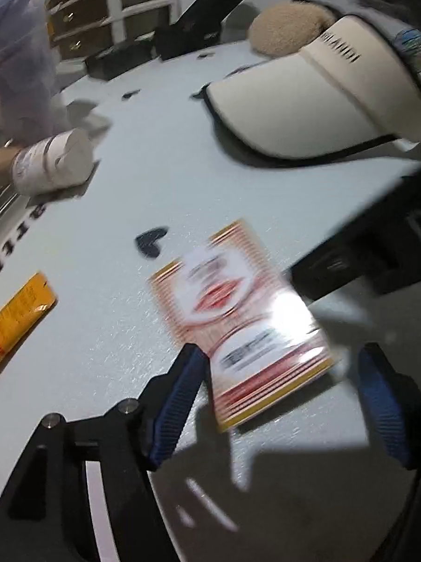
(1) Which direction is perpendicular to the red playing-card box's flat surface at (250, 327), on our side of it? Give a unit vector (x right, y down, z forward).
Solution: x=-0.40, y=-0.35, z=-0.85
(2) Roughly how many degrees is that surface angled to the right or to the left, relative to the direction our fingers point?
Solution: 15° to the left
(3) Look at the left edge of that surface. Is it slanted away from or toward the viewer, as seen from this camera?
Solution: away from the viewer
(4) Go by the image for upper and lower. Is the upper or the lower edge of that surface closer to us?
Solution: the lower edge
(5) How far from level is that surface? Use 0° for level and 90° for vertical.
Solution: 15°
